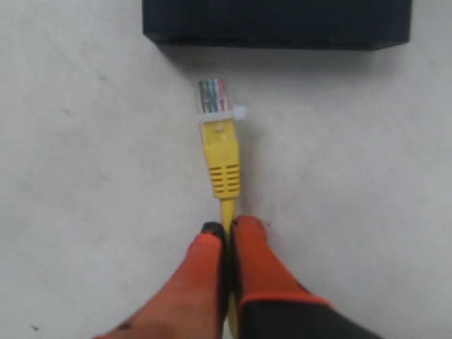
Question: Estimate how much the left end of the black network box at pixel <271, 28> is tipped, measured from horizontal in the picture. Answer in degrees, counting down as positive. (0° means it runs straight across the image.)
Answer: 0

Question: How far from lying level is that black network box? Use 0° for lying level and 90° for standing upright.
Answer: 0 deg

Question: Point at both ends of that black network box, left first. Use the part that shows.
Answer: <143, 27> and <411, 29>

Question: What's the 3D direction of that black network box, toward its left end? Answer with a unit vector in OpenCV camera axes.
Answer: x=-1.00, y=0.01, z=-0.05

